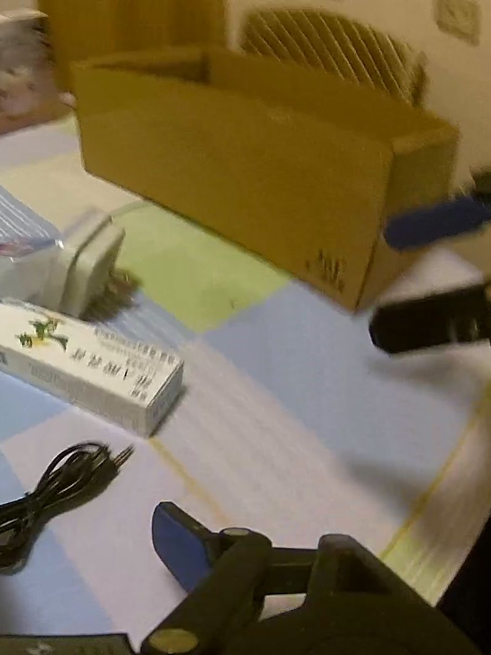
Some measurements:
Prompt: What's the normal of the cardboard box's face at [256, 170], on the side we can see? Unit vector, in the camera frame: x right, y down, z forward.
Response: [-0.64, 0.44, -0.63]

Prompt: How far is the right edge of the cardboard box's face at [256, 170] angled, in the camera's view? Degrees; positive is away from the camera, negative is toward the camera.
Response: -38

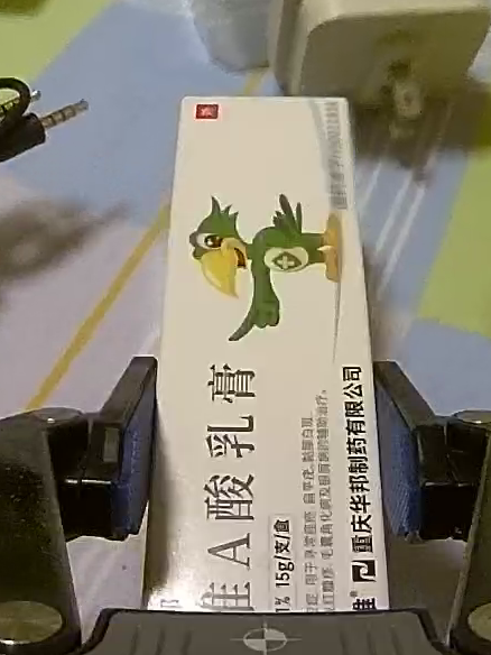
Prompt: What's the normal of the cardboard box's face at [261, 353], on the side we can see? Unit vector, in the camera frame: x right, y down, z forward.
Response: [-0.03, -0.51, -0.86]

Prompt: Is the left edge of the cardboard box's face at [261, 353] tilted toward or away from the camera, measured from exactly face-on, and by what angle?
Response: away by 1°

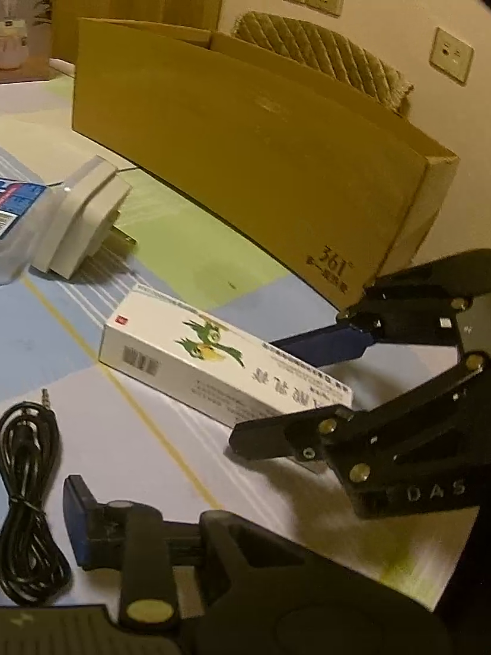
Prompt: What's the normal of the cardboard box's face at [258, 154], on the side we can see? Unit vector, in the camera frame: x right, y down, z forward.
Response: [-0.59, 0.36, -0.72]

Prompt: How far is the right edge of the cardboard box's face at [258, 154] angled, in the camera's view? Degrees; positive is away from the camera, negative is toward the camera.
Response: -33

